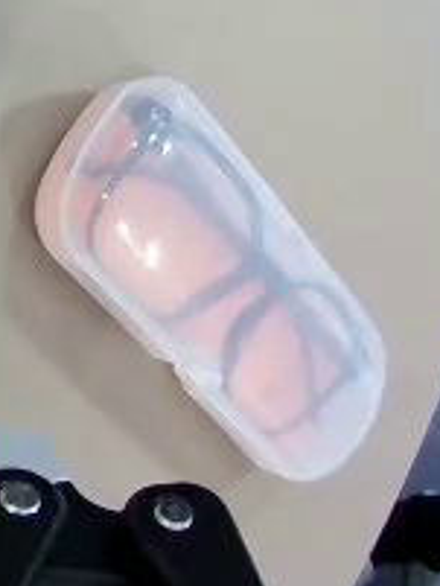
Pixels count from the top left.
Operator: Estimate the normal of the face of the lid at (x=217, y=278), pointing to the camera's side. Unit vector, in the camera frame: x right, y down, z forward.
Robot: x=0.72, y=0.16, z=-0.68
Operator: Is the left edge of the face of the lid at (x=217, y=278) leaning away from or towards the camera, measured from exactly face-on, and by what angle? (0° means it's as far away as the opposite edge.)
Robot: 46 degrees towards
